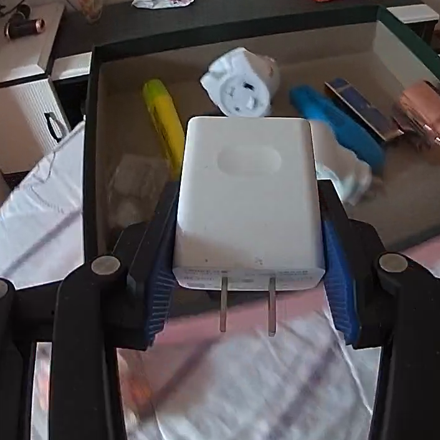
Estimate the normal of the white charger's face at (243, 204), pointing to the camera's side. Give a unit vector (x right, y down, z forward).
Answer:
x=-0.07, y=-0.39, z=-0.92
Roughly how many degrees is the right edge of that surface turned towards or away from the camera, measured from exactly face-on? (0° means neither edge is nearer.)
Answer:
1 deg towards the camera
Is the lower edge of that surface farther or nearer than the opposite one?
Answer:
nearer
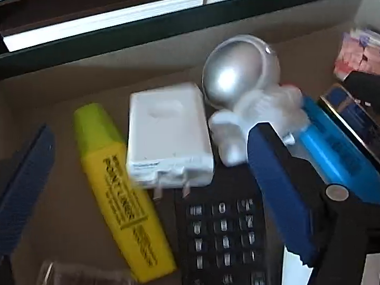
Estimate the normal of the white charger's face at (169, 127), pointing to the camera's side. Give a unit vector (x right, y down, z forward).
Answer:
x=-0.06, y=-0.53, z=-0.84
